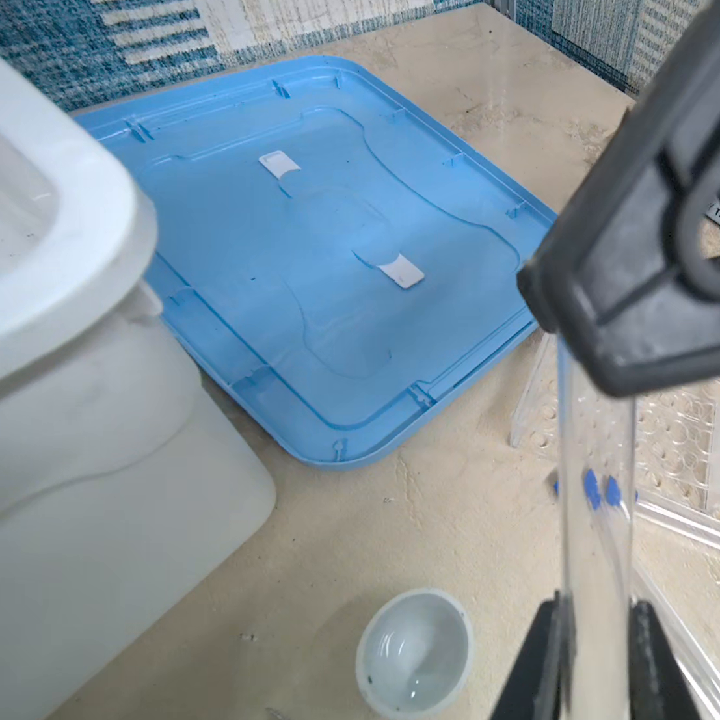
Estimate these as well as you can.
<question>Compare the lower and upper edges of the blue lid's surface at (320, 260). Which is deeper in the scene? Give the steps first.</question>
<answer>Normal (right, down, forward): [-0.21, -0.55, -0.81]
Result: the upper edge</answer>
